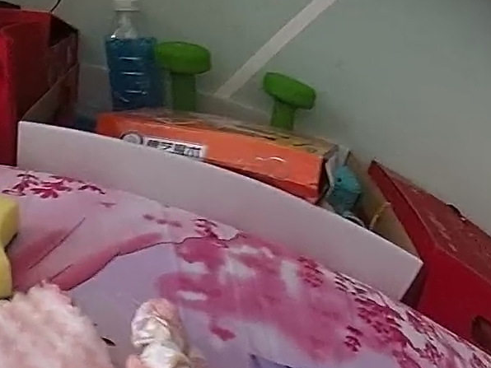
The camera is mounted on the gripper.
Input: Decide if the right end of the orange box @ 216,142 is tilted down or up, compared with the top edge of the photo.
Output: Down.
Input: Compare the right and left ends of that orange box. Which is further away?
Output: Left.
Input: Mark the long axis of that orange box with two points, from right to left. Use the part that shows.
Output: 331,179 and 98,118
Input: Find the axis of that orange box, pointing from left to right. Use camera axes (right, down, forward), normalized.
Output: [0.93, 0.25, -0.28]
